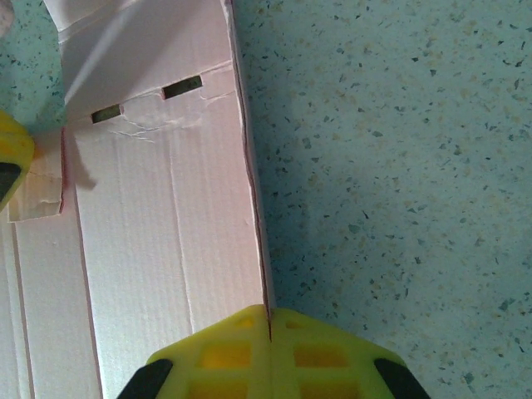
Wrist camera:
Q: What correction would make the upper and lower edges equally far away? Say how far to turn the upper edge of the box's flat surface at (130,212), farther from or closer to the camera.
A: turn it farther from the camera by 3°
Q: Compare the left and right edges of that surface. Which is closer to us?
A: the right edge
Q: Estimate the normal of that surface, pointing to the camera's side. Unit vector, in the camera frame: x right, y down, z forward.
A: [-0.27, 0.00, -0.96]
